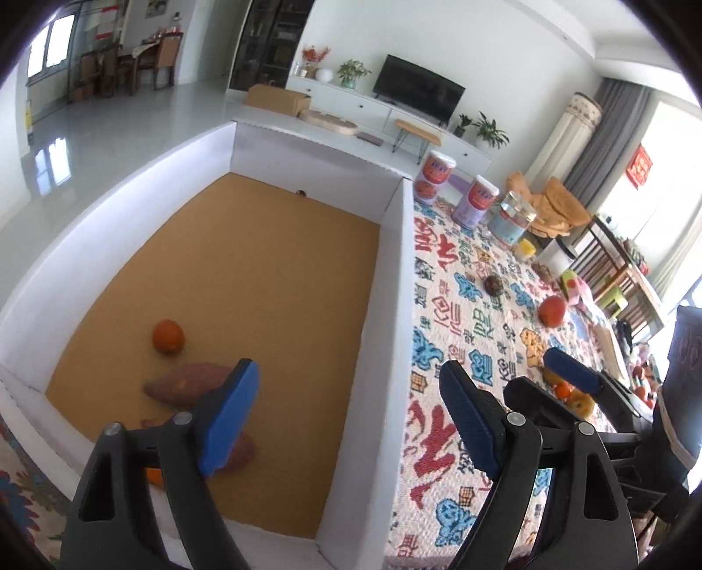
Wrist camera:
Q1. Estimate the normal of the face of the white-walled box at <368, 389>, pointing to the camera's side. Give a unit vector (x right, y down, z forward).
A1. (-0.93, -0.34, -0.10)

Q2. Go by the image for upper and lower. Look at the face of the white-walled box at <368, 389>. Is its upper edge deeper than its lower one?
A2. yes

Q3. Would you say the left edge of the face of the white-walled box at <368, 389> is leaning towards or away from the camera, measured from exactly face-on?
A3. away

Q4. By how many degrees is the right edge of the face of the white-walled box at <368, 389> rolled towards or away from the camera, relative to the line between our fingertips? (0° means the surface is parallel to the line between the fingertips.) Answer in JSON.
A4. {"direction": "towards", "degrees": 70}

